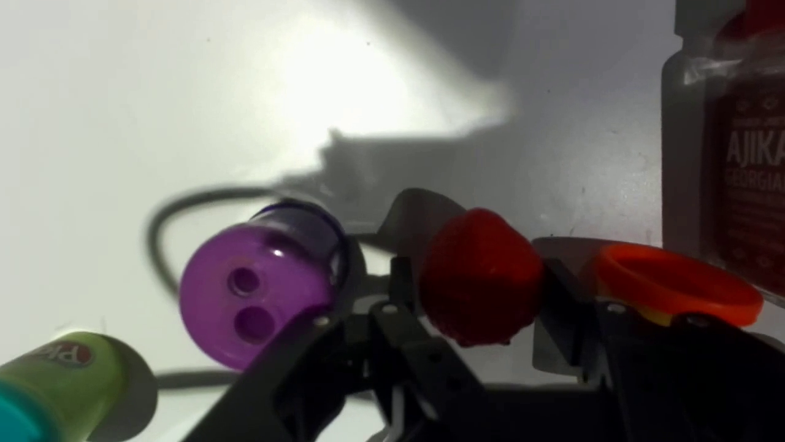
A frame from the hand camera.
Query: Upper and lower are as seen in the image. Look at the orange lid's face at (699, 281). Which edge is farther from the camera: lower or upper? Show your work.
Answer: Normal (right, down, forward): [0.00, -0.91, -0.41]
Result: upper
